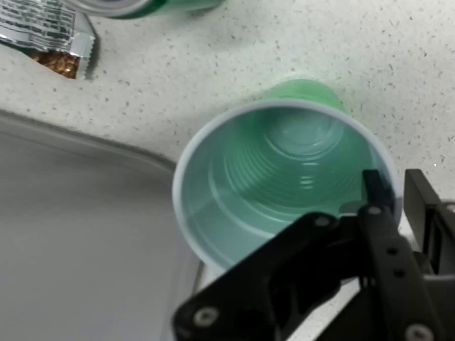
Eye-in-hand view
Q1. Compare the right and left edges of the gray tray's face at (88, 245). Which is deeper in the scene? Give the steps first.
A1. Normal (right, down, forward): [-0.23, 0.43, -0.88]
Result: left

